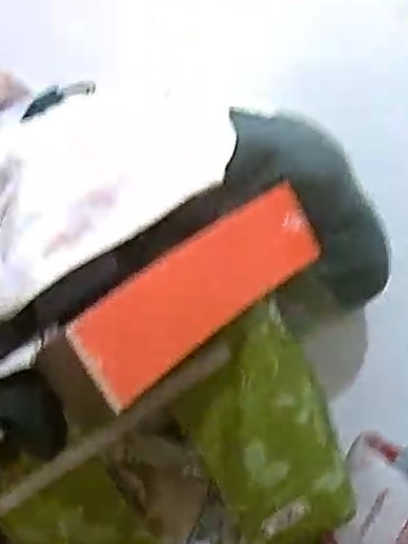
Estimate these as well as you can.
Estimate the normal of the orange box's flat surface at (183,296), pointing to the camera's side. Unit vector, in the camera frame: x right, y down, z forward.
(0.47, -0.16, -0.87)

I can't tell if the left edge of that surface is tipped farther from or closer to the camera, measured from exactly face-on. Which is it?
Closer to the camera.

